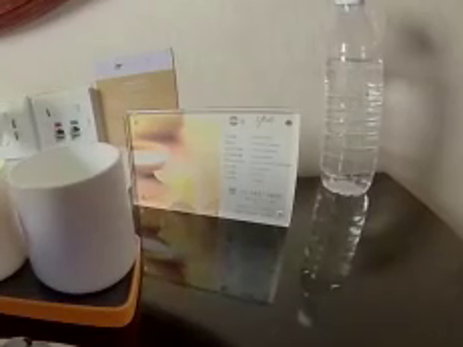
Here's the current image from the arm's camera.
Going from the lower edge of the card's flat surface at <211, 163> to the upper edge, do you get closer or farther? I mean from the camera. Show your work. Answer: Normal (right, down, forward): (-0.15, 0.37, -0.92)
Result: Closer.
